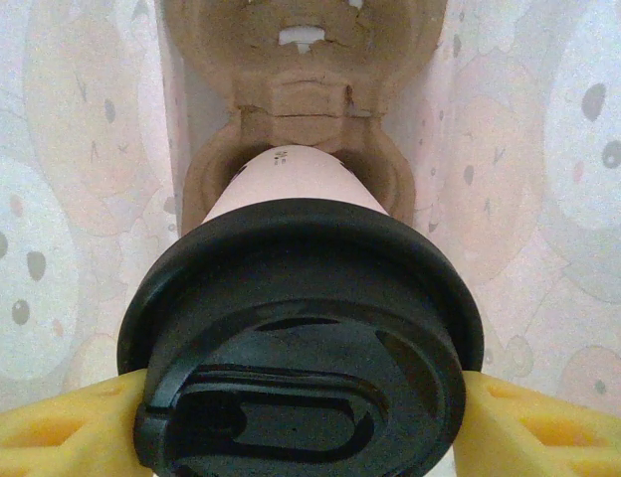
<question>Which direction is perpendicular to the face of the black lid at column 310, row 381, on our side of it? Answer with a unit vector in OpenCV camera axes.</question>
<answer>x=0.05, y=0.43, z=-0.90</answer>
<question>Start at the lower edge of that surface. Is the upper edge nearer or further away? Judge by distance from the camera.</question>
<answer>Nearer.</answer>
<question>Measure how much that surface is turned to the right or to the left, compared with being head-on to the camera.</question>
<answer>Right by 4 degrees.</answer>
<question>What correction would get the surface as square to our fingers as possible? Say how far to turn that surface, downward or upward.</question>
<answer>Turn it up by 1 degree.</answer>
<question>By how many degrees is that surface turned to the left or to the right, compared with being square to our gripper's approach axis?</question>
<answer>Right by 3 degrees.</answer>
